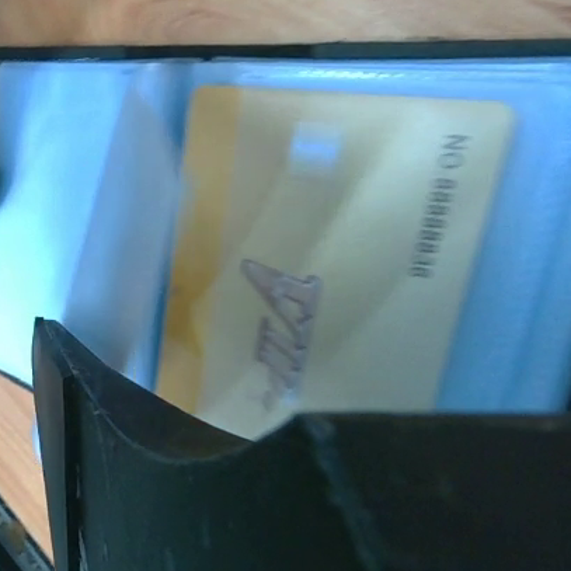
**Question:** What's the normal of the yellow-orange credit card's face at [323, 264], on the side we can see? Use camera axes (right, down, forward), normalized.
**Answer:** [-0.41, 0.21, -0.89]

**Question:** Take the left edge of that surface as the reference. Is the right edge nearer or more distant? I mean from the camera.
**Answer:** Nearer

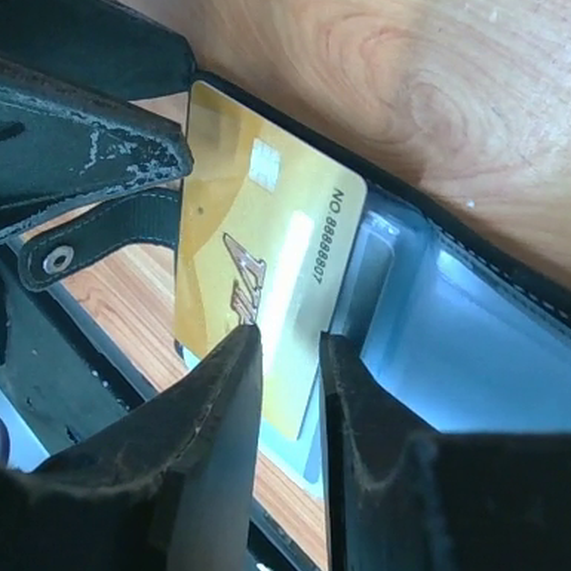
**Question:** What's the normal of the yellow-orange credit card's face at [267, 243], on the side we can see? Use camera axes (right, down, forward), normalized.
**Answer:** [-0.72, 0.27, -0.65]

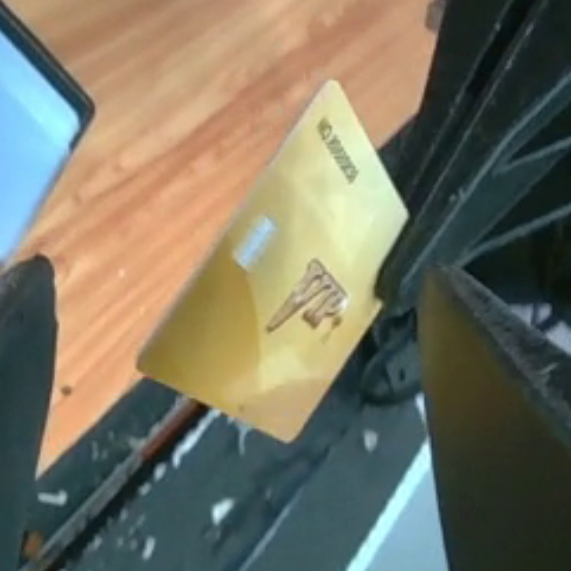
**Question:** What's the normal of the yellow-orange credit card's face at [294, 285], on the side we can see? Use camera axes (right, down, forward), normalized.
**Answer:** [0.78, 0.40, -0.48]

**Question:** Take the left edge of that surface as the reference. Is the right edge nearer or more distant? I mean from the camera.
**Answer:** More distant

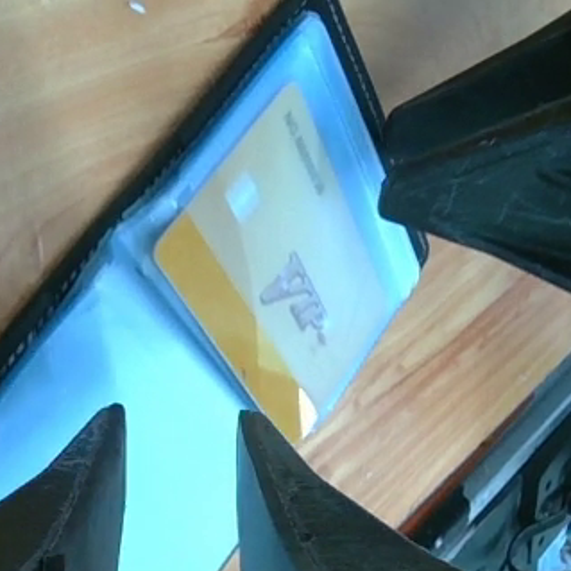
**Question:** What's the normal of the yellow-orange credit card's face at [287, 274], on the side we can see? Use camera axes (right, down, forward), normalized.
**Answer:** [0.76, 0.24, -0.60]

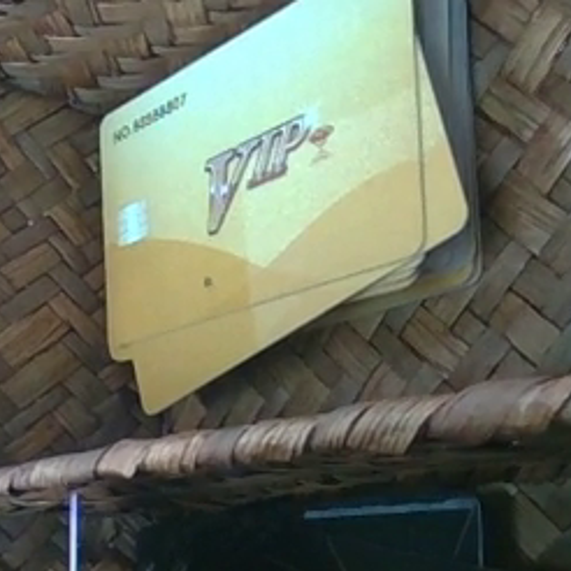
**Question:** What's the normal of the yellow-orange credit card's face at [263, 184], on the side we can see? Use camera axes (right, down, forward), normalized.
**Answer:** [-0.67, -0.14, -0.73]

